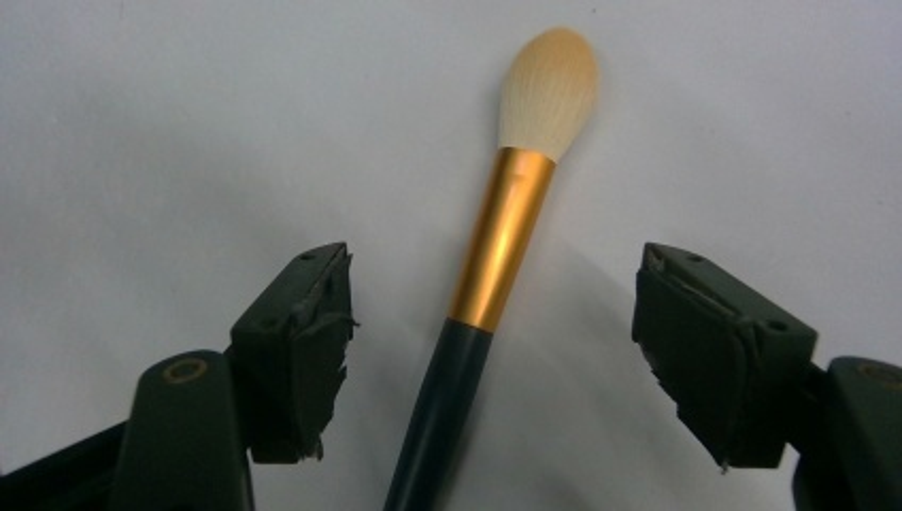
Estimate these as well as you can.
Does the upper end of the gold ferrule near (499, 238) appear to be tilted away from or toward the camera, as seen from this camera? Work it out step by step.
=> Ends: upper (527, 149); lower (471, 326)
Axis, lower to upper (right, down, forward): x=0.31, y=-0.94, z=0.15
Result: away from the camera
